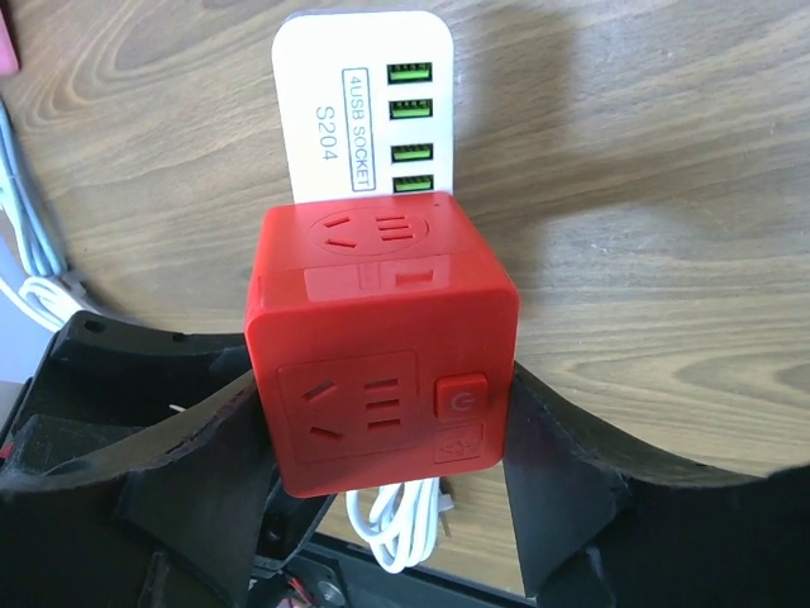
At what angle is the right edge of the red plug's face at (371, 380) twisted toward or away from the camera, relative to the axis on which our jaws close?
away from the camera by 6 degrees
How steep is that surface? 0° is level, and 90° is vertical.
36 degrees
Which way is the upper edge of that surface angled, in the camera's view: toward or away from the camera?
toward the camera
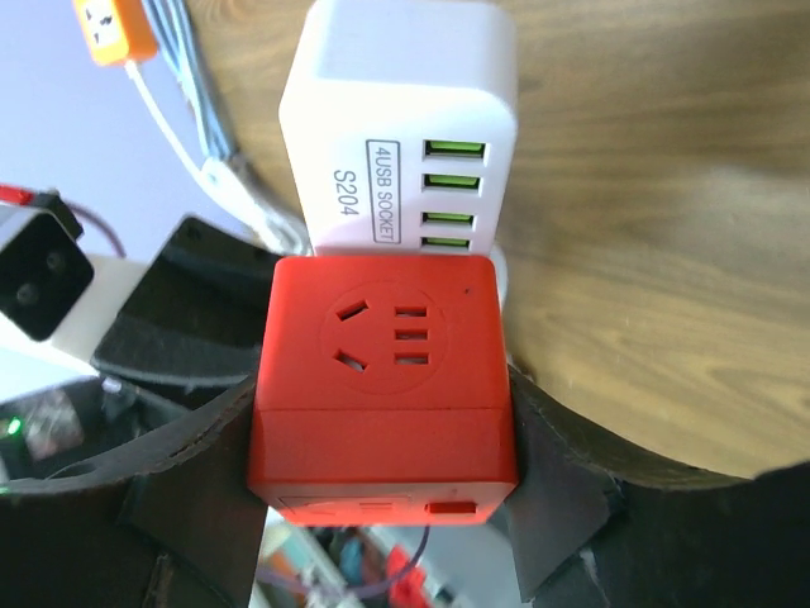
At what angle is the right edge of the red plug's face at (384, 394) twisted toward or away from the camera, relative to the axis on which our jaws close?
away from the camera by 1 degree
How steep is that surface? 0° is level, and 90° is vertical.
79 degrees
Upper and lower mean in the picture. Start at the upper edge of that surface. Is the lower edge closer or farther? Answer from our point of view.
closer
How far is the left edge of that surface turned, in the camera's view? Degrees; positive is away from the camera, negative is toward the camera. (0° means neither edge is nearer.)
2
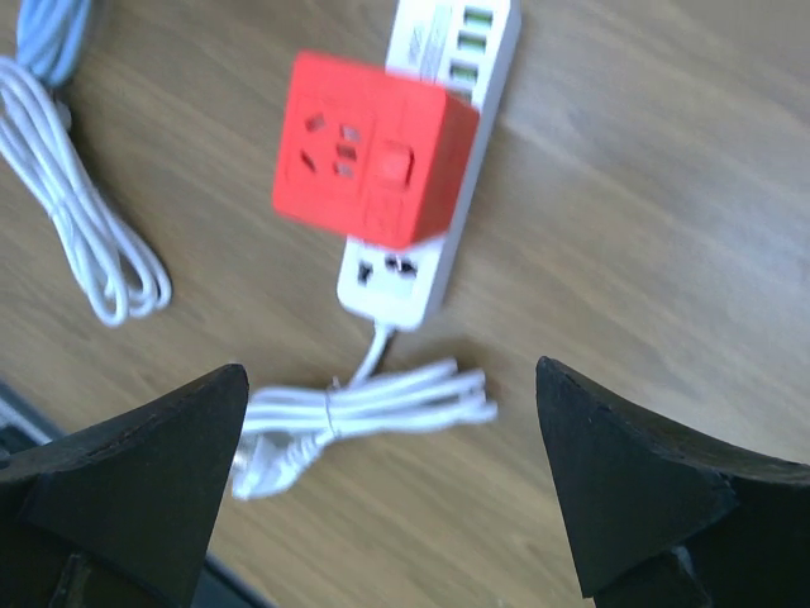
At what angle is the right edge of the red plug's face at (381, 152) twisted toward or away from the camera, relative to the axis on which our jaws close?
toward the camera by 17 degrees
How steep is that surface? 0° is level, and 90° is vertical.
1 degree
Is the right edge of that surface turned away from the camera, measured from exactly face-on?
no
